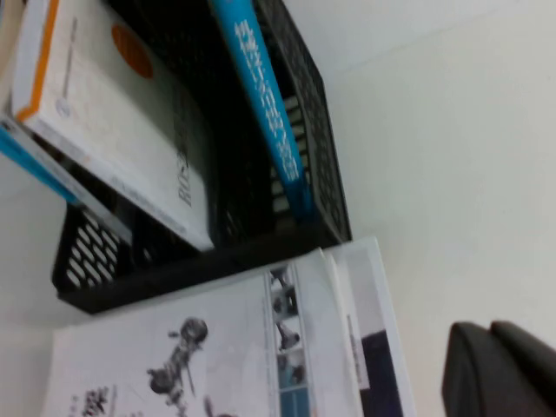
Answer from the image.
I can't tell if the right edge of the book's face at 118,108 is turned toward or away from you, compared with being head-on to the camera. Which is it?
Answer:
Away from me
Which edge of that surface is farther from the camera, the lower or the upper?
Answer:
The upper edge
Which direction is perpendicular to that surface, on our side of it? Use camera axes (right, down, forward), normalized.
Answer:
x=0.88, y=-0.33, z=-0.34
